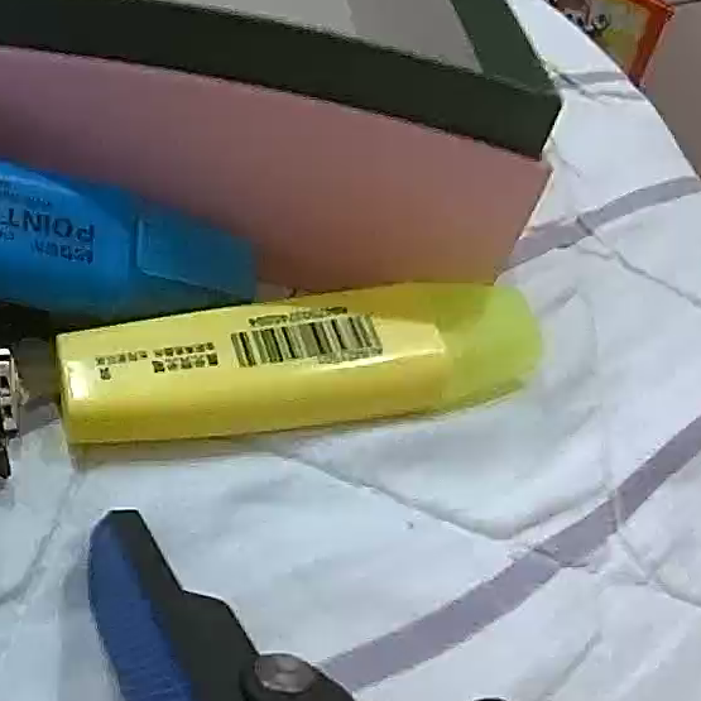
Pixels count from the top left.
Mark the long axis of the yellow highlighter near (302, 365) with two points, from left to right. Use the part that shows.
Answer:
(60, 397) and (539, 327)
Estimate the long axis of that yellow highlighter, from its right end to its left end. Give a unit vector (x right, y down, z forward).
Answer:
x=-0.89, y=0.12, z=-0.44
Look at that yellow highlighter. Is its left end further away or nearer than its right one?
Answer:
Nearer.
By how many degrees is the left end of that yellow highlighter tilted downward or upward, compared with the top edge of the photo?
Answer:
Down by 8 degrees.
